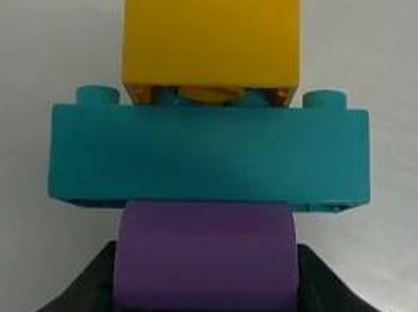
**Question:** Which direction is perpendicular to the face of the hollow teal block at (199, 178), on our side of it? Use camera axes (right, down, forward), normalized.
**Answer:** x=-0.01, y=-0.09, z=-1.00

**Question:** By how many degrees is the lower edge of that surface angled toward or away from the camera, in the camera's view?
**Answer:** toward by 3°

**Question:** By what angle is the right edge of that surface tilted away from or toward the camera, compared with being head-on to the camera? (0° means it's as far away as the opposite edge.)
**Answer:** toward by 1°

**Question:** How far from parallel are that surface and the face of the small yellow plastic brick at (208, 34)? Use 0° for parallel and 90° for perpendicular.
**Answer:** 8°

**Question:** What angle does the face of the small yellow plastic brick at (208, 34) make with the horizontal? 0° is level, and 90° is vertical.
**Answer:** 9°

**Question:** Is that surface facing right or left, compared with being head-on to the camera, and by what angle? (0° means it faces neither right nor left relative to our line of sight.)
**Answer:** 0°

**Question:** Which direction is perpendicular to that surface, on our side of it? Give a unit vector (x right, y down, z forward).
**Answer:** x=0.01, y=0.04, z=-1.00

